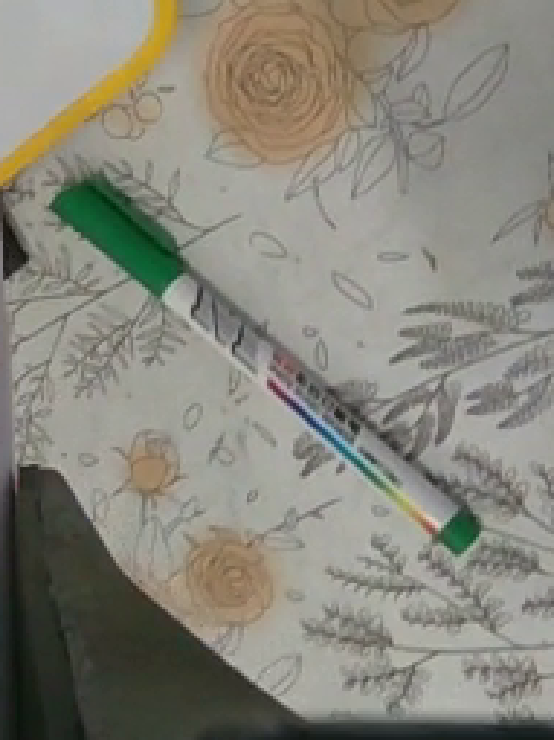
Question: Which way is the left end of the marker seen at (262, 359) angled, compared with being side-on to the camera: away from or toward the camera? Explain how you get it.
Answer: Ends: left (67, 186); right (470, 544)
Axis, right to left (right, down, forward): [-0.73, -0.67, 0.15]
Result: Away from the camera

